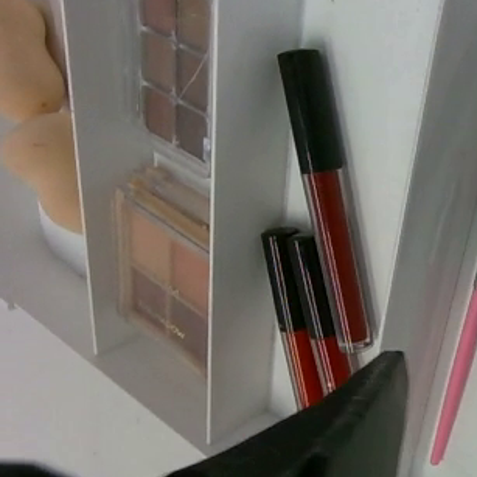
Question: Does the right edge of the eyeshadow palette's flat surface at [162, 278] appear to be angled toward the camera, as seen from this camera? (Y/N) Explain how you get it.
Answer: Normal (right, down, forward): (-0.77, 0.26, -0.59)
Result: Y

